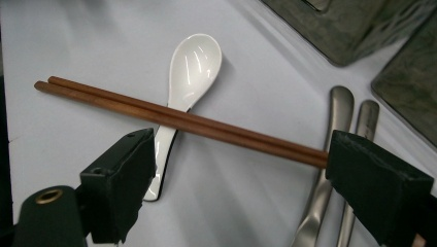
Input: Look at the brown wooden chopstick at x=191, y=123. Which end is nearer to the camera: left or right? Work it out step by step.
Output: Ends: right x=326, y=161; left x=36, y=80
Axis, left to right (right, down, forward): (0.92, 0.24, -0.30)
Result: right
